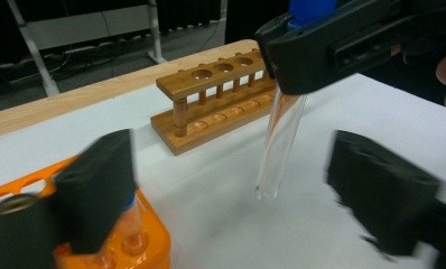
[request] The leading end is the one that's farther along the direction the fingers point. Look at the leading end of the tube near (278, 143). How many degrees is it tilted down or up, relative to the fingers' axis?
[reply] 69° down
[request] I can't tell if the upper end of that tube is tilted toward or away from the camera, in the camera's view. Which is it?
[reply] toward
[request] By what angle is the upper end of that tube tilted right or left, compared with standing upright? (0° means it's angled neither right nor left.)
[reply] 2° left
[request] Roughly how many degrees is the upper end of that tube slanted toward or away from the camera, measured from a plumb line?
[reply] 2° away
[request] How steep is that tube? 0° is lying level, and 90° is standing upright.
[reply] 87°
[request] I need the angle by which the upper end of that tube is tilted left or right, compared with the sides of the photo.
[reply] 14° right
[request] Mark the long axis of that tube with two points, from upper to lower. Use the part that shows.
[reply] (292, 85) and (264, 200)
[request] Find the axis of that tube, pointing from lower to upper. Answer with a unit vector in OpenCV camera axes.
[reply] x=0.04, y=-0.78, z=-0.63
